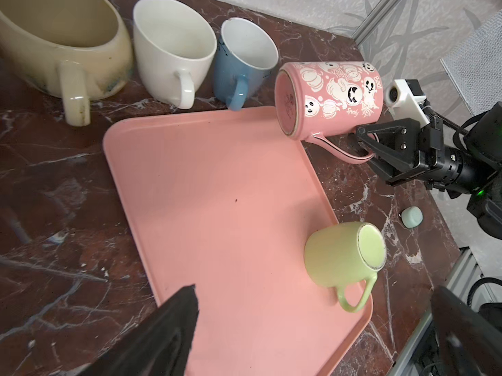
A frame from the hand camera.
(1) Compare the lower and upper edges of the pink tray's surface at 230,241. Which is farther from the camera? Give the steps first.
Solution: Normal (right, down, forward): x=0.36, y=-0.33, z=-0.87
Result: the upper edge
